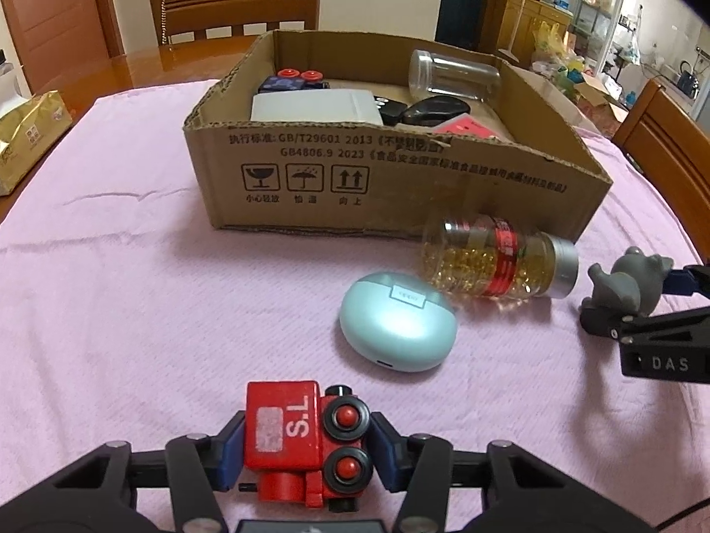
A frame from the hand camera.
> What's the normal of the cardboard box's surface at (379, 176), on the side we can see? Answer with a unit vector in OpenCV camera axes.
x=-0.01, y=0.76, z=-0.65
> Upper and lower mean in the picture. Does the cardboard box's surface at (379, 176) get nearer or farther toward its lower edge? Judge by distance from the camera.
farther
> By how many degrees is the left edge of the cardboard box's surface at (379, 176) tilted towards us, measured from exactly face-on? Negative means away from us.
3
